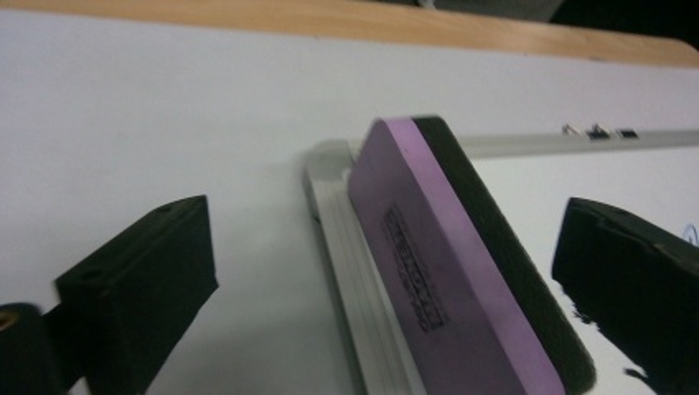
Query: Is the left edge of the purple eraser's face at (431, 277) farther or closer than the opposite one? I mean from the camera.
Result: Farther
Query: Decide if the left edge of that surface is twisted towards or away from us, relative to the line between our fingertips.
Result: Away
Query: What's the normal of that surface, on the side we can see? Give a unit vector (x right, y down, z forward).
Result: x=-0.89, y=0.11, z=-0.44
